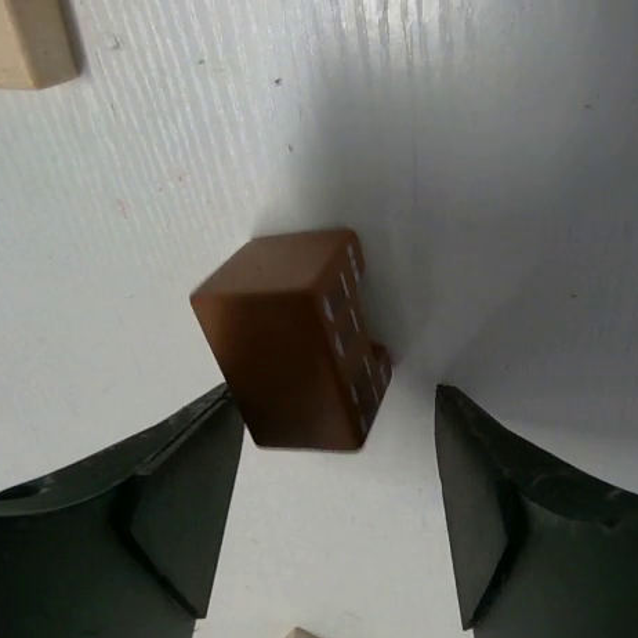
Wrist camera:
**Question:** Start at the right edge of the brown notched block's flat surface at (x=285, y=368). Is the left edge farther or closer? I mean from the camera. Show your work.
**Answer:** Normal (right, down, forward): x=-0.31, y=0.53, z=-0.79
Result: Farther.

